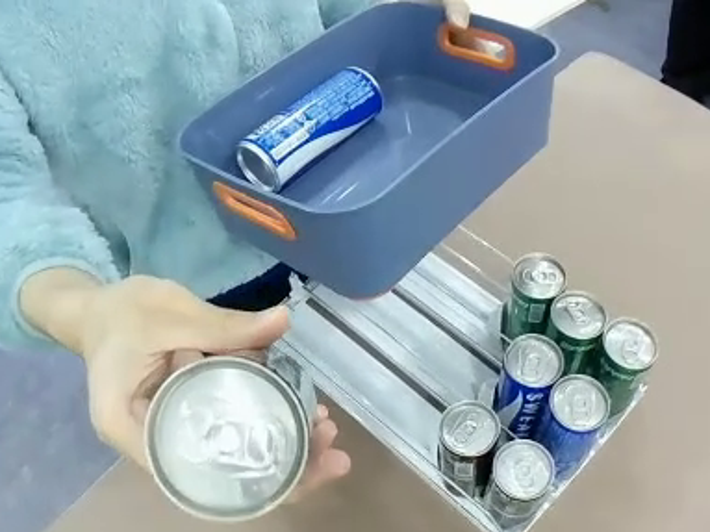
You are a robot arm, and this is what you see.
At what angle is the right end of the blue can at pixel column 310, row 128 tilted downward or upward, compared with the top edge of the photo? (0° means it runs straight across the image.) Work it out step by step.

Ends: right column 375, row 80; left column 247, row 178
Result: 37° up

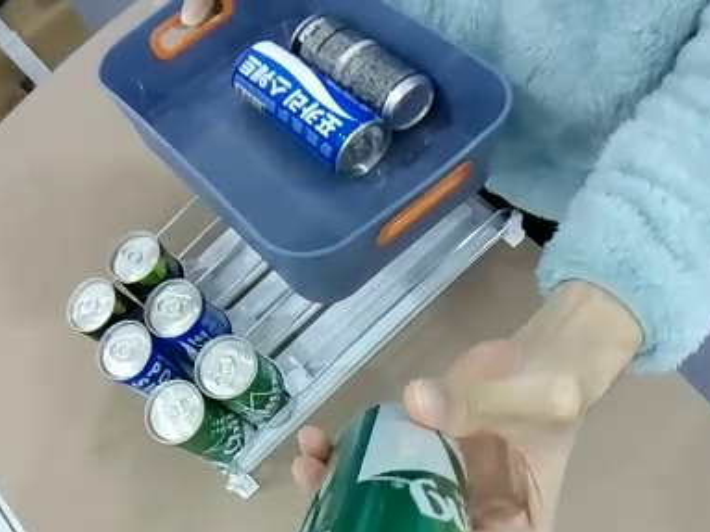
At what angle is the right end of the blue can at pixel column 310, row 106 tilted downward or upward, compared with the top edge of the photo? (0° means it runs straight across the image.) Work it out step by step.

Ends: right column 377, row 161; left column 241, row 54
Result: 38° down

